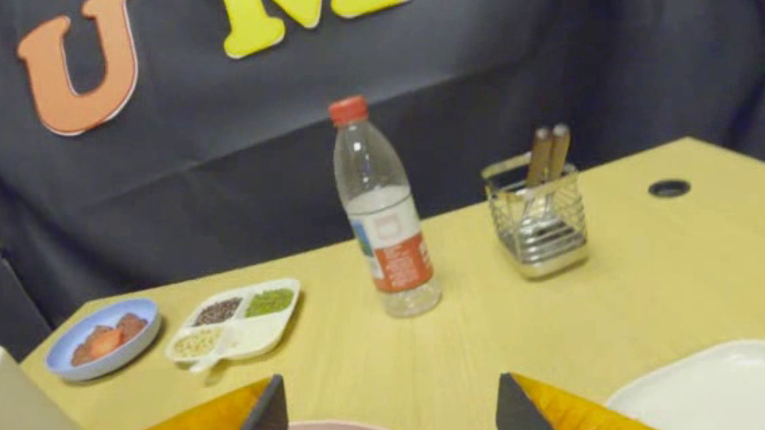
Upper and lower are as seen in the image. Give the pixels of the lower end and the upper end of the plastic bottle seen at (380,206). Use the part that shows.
(415,314) and (346,98)
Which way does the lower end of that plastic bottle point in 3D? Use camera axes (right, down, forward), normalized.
[0.26, 0.94, 0.22]
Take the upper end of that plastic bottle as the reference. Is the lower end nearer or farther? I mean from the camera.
Farther.
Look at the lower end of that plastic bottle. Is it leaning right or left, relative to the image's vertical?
Right.
